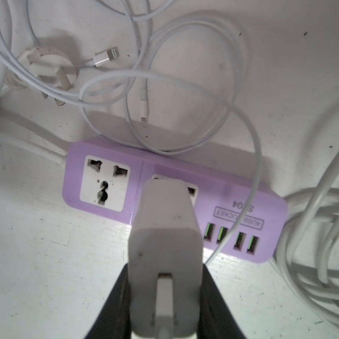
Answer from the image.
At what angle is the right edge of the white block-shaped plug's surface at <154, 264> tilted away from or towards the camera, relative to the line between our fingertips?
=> 2 degrees towards the camera
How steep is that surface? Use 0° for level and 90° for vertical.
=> 5 degrees
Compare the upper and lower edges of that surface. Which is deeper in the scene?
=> the lower edge
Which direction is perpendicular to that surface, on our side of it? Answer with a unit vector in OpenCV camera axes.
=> (0.00, 0.22, -0.98)
